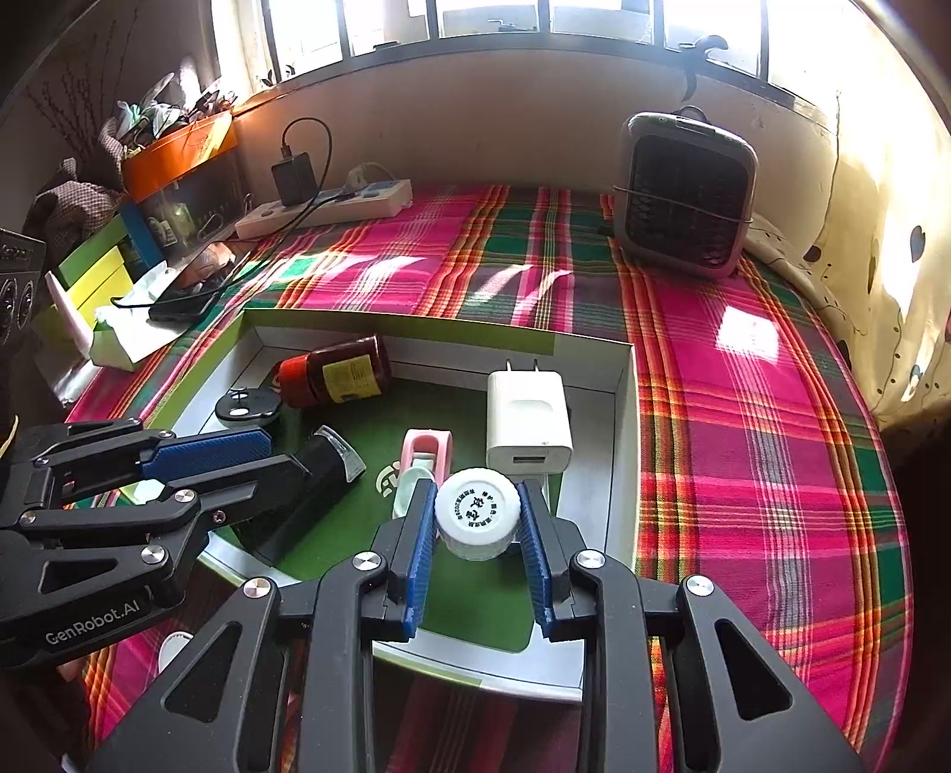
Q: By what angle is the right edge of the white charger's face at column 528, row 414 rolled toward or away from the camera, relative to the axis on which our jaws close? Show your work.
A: Normal (right, down, forward): (-0.01, -0.67, -0.74)
Line between the fingertips: (1.00, 0.00, 0.01)
Result: 1 deg toward the camera
